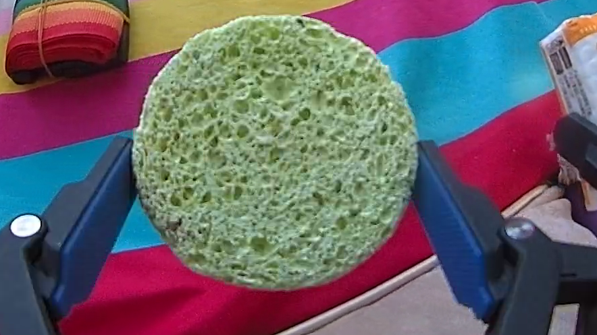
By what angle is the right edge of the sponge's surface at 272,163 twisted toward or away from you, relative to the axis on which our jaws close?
1° toward me
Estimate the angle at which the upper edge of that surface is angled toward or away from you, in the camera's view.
5° away from me
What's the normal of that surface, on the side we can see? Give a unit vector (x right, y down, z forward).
[0.05, -0.07, -1.00]
